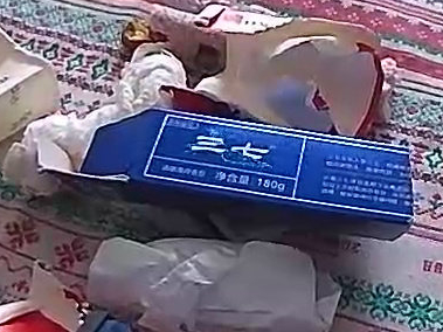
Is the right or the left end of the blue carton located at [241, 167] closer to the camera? the right end
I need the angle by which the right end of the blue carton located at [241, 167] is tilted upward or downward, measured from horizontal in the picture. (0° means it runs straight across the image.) downward by 8°
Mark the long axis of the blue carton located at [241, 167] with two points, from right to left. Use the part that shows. [416, 191] and [67, 141]
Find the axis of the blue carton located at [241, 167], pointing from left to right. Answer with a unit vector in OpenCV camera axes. (0.97, 0.13, -0.19)
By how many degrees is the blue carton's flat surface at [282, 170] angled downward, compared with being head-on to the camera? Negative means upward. -39
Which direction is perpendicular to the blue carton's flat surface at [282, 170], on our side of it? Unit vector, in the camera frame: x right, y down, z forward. (-0.03, -0.64, -0.77)
